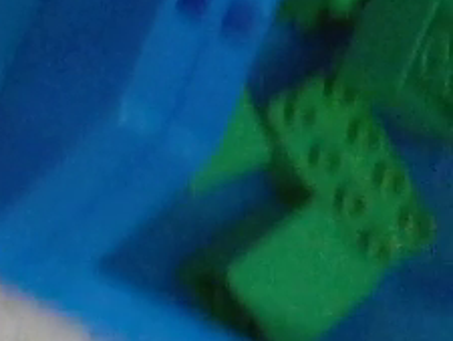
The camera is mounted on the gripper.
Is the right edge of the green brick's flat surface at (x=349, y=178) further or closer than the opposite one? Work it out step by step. Normal (right, down, forward): x=0.53, y=-0.10, z=-0.84
Result: Further.
